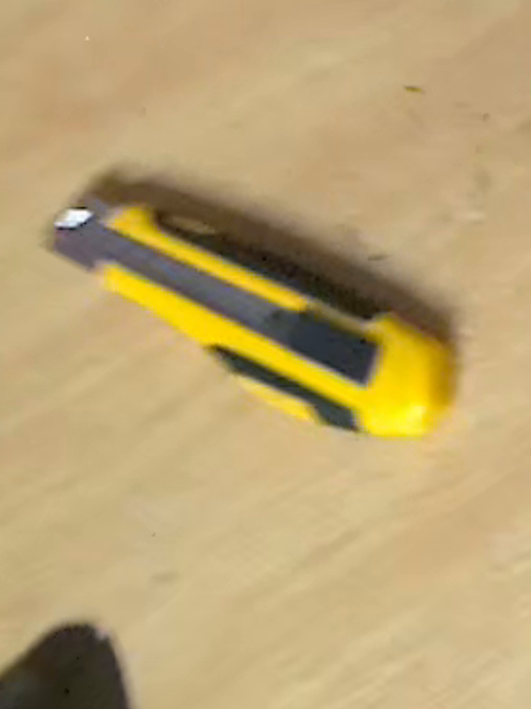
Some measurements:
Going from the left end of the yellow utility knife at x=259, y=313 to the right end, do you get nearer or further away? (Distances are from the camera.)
nearer
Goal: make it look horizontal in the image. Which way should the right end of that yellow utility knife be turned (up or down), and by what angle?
turn it 29 degrees up
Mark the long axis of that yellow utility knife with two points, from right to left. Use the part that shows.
x=443, y=416 and x=66, y=205
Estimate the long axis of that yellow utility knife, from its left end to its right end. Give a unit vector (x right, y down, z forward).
(0.71, 0.41, -0.57)
